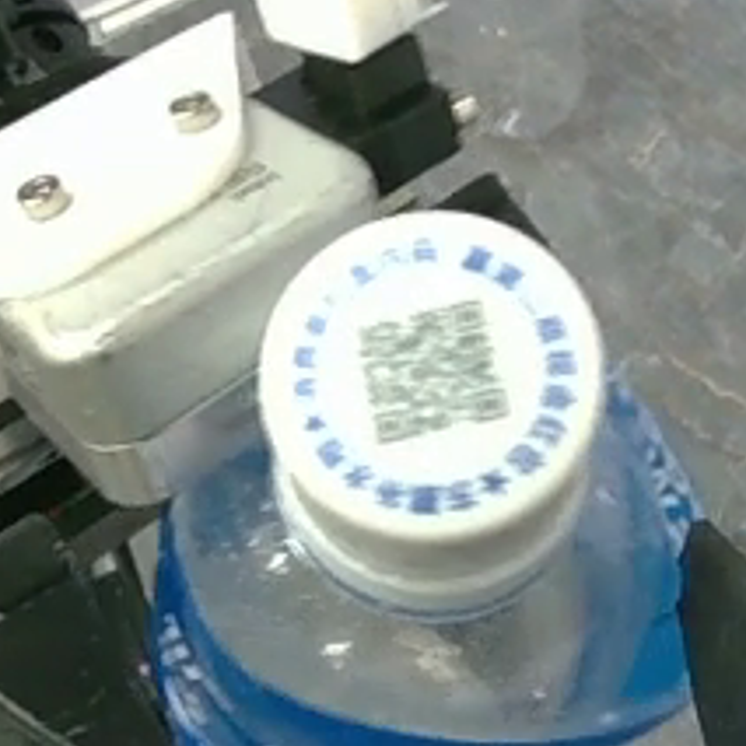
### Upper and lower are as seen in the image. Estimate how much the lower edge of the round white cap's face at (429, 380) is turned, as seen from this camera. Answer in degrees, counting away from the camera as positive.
-19

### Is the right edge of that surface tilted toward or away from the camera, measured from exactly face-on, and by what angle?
3° toward the camera

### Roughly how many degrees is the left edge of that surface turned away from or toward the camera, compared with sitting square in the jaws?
7° away from the camera

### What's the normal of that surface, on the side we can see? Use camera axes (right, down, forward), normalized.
(-0.09, -0.34, -0.94)

